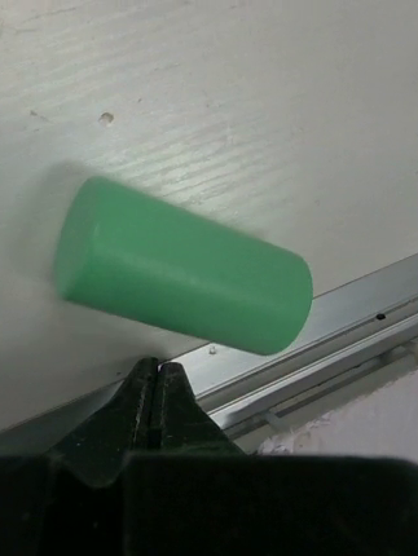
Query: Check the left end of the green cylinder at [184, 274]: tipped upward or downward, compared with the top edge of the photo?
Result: Upward.
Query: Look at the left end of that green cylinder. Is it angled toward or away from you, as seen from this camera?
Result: Toward me.
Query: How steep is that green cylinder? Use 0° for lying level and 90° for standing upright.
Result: 3 degrees.
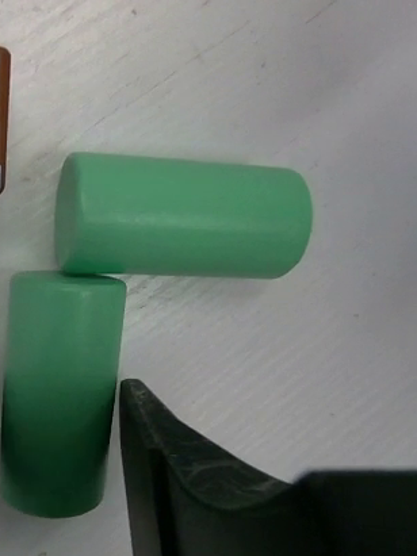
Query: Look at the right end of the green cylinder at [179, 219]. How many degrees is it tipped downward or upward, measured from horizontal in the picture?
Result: 4 degrees downward.
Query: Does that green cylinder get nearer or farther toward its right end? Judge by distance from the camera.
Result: Farther.
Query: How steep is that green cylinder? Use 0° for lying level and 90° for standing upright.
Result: 0 degrees.
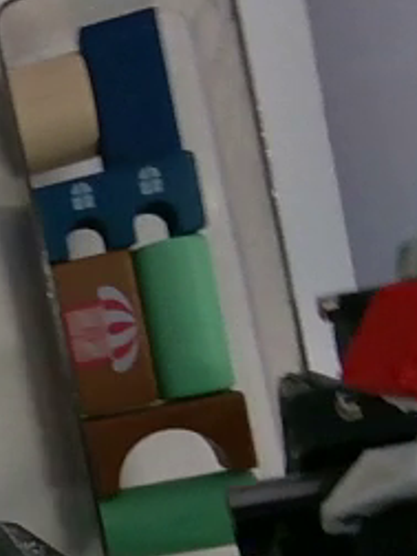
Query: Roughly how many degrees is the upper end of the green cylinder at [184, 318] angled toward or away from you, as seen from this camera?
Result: 0 degrees.
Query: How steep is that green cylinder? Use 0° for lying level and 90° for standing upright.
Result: 1 degree.
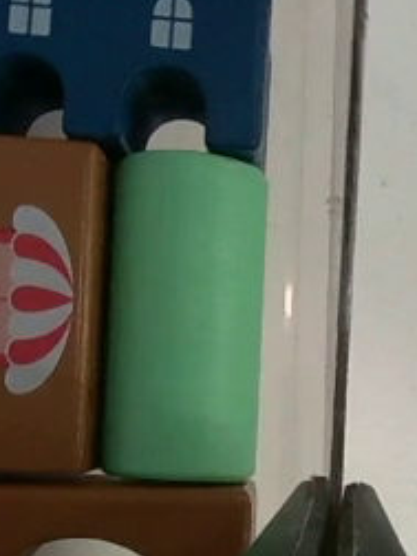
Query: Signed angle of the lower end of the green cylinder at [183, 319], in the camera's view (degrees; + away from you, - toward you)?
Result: -7
